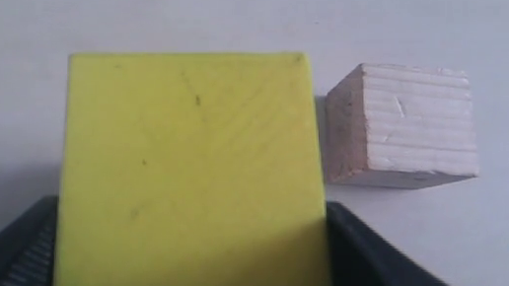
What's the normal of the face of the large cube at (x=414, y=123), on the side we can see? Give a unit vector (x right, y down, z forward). [0.20, -0.19, -0.96]
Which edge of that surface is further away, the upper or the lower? Upper
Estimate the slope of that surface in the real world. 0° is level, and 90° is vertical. 1 deg
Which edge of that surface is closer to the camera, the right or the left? Left
